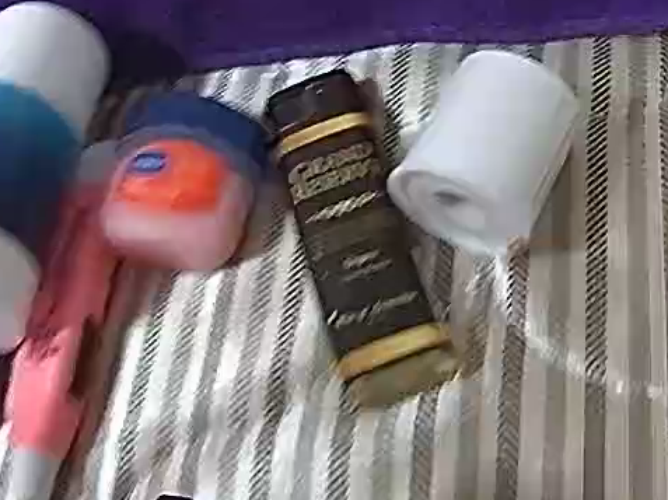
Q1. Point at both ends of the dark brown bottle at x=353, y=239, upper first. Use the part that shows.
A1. x=310, y=78 and x=403, y=398

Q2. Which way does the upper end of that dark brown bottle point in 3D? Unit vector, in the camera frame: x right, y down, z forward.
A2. [-0.23, -0.82, 0.53]

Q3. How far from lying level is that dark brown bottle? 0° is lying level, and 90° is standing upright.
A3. 0 deg

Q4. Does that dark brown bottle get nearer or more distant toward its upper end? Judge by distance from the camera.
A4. More distant

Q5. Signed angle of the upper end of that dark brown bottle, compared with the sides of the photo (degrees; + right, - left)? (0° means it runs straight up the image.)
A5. -16

